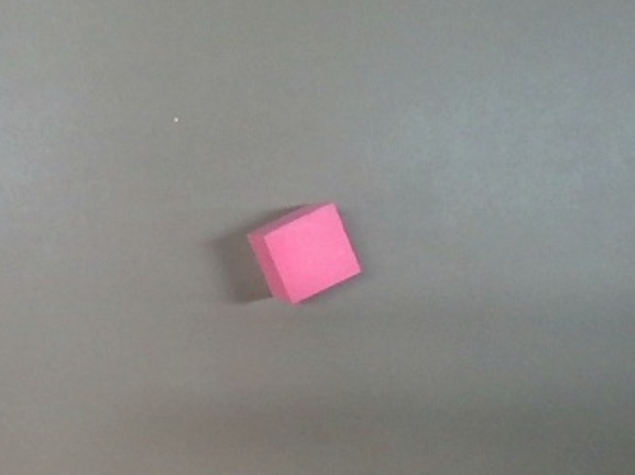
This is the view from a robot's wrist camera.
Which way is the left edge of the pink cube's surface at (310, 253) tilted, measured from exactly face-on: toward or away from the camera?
Toward the camera.
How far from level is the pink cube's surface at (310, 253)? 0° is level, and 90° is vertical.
2 deg.
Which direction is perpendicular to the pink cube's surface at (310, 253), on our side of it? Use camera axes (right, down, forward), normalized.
(0.27, 0.01, -0.96)
